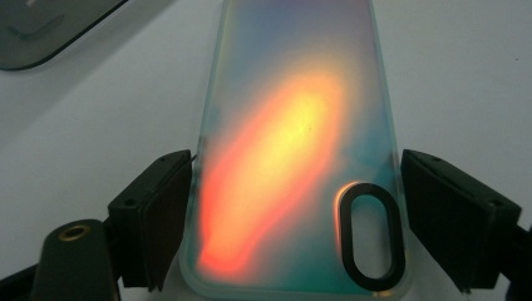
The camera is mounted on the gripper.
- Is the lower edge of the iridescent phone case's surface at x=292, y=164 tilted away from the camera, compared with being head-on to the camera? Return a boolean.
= False
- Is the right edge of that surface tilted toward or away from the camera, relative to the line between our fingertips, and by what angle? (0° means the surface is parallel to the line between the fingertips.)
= Toward by 1 degree
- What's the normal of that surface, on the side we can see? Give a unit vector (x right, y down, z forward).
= x=-0.02, y=-0.45, z=-0.89
